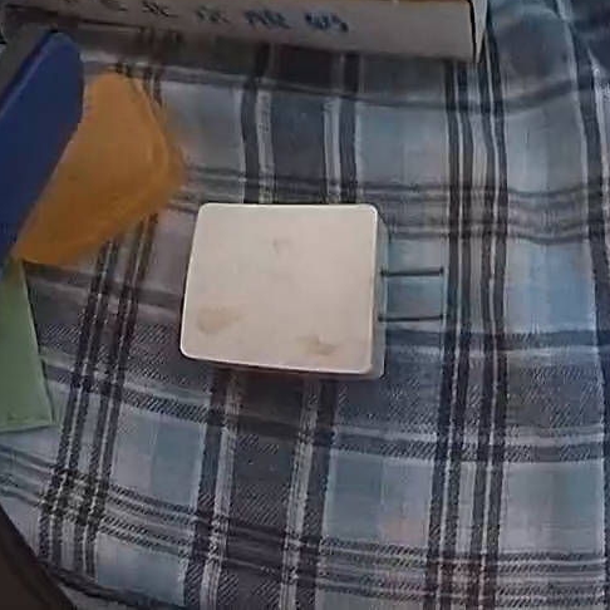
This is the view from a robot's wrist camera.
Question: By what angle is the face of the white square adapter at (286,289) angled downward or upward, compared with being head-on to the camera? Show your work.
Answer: Normal (right, down, forward): x=-0.24, y=-0.18, z=-0.96
Result: upward by 12 degrees

